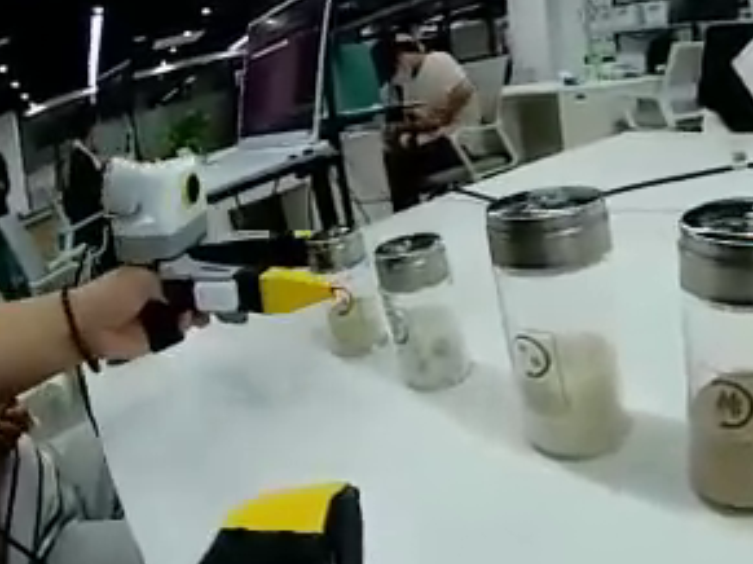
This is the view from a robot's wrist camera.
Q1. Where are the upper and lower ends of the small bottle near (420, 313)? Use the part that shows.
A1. (403, 236) and (440, 389)

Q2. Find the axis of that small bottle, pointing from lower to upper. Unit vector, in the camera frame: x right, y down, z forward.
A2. [-0.23, -0.92, -0.32]

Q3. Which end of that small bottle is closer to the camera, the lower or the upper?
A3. the upper end

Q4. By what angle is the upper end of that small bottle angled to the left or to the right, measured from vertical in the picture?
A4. to the left by 14°

